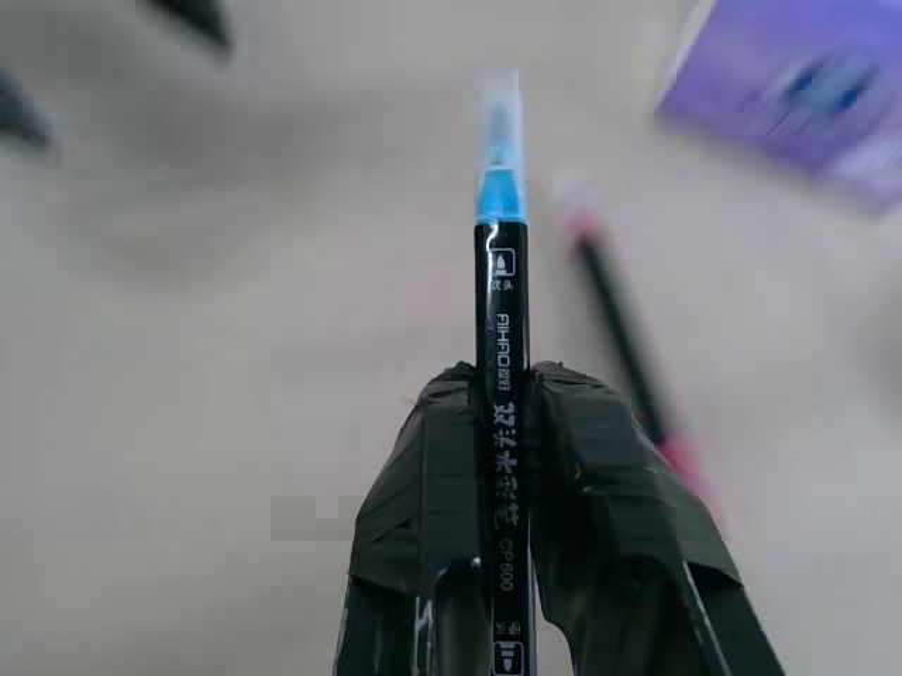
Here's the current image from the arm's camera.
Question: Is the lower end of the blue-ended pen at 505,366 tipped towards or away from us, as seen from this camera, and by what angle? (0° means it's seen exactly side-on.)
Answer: towards by 16°

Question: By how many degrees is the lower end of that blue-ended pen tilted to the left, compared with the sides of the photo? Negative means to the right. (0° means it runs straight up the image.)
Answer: -1

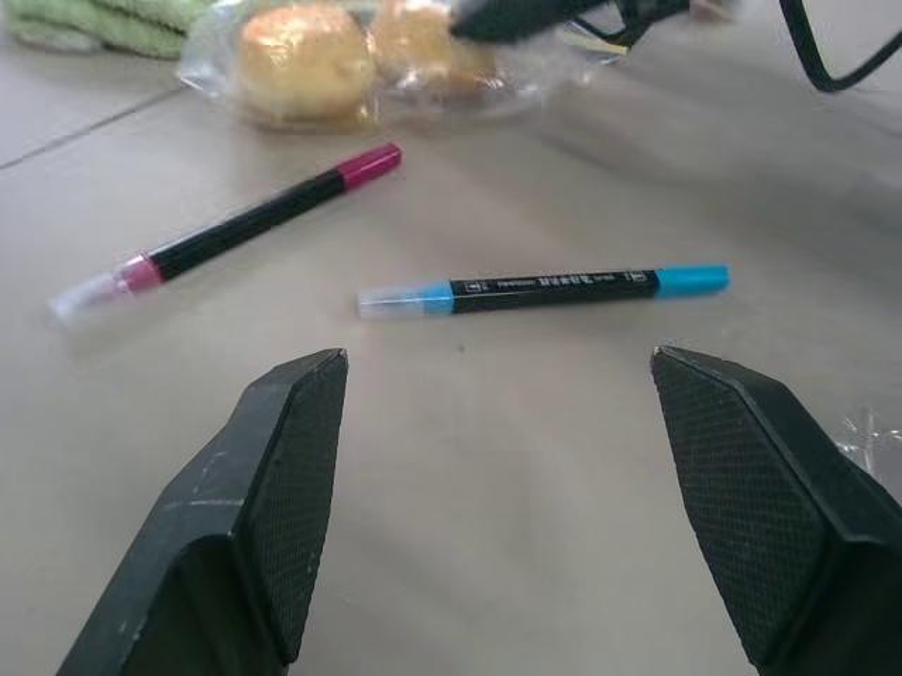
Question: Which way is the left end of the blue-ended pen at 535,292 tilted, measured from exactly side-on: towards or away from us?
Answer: towards

